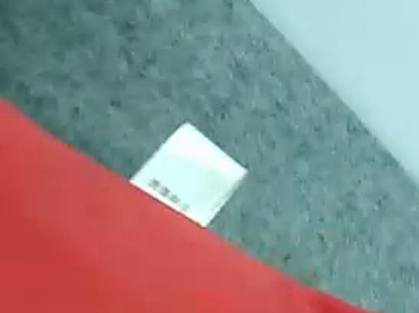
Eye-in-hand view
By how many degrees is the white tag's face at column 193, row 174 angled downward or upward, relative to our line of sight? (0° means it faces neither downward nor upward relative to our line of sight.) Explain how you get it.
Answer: Normal (right, down, forward): [0.33, -0.48, -0.81]
Result: Up by 29 degrees
